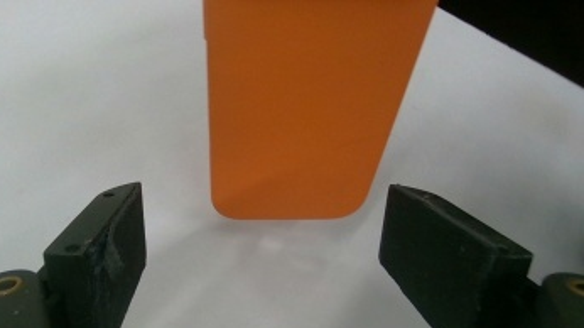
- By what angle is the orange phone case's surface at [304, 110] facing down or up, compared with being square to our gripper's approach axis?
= 25° down
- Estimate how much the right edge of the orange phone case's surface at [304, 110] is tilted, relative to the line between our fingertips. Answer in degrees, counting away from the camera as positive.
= -2
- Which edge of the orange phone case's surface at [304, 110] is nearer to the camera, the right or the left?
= Left
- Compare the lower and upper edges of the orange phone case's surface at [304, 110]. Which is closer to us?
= Upper
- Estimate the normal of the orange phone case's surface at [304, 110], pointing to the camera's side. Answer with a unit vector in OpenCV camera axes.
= (0.10, 0.61, -0.79)
